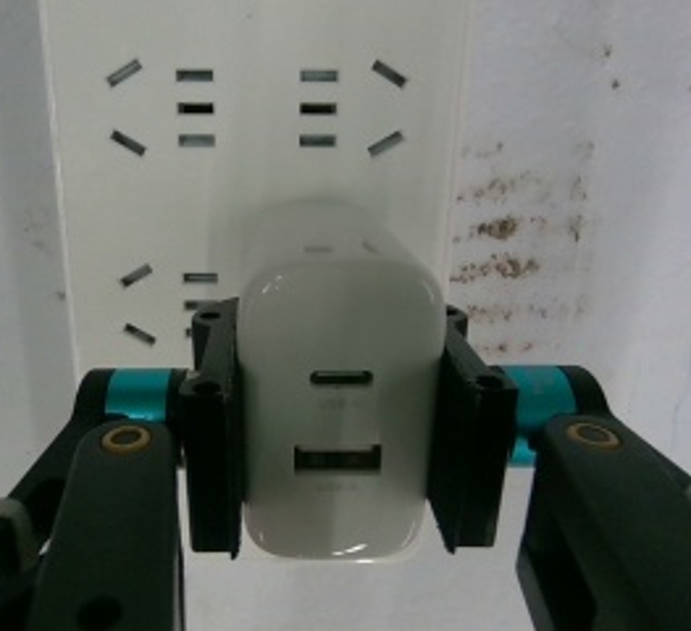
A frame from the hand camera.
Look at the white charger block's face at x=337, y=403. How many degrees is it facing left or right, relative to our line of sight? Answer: Right by 8°.
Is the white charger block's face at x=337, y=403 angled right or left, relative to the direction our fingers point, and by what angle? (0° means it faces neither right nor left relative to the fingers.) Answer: Right by 1°.
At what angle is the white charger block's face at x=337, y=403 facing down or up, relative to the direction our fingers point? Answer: Up by 1°.
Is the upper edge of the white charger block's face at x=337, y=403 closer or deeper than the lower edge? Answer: Closer.
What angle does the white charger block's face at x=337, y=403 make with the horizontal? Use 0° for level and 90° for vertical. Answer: 1°.
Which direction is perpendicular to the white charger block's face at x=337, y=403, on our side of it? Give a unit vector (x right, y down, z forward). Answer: [0.15, 0.28, -0.95]
